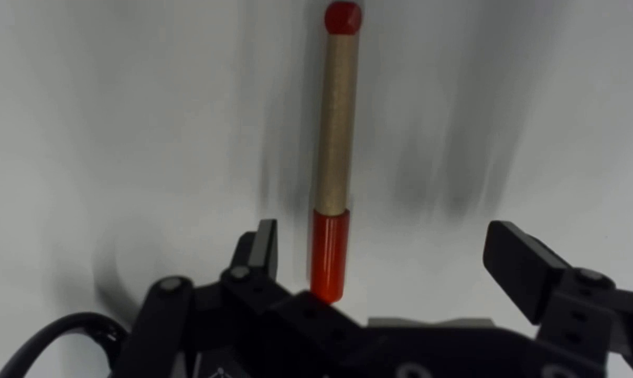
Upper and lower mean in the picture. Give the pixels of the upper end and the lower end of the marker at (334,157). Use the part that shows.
(345,1) and (324,302)
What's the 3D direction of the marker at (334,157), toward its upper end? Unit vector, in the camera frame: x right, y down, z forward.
(0.05, -0.94, -0.33)
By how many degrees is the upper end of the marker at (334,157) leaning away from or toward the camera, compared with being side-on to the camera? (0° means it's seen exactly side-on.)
toward by 16°
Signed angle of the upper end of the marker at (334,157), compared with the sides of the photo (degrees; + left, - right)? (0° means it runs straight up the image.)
-4
